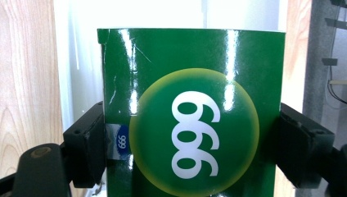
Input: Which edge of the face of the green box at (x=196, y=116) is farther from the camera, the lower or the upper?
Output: Lower
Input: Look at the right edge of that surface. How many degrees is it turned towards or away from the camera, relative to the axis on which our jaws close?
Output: 2 degrees away
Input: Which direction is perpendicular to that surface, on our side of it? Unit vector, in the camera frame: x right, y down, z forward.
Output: (0.04, 0.13, -0.99)
